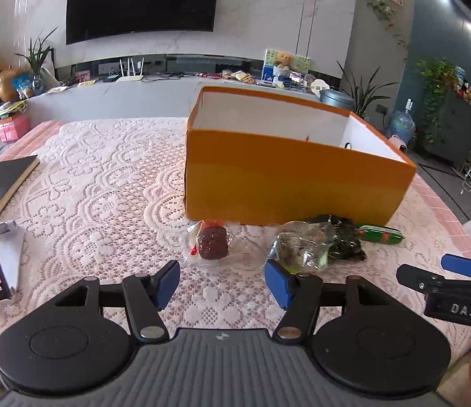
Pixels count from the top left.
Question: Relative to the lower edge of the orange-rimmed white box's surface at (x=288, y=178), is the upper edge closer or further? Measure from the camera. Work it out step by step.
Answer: Normal (right, down, forward): (0.05, 0.64, -0.76)
Result: closer

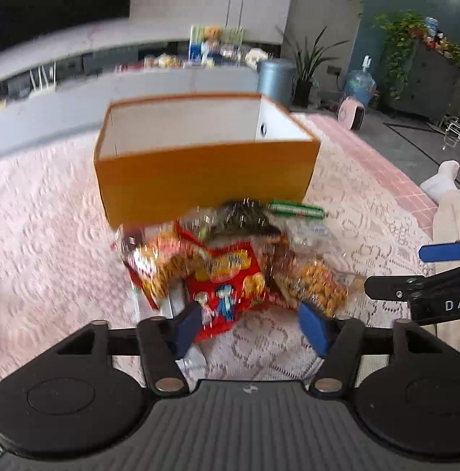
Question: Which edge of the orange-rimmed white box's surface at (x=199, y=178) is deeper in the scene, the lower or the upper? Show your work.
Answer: Normal (right, down, forward): (0.30, 0.70, -0.65)
Result: lower

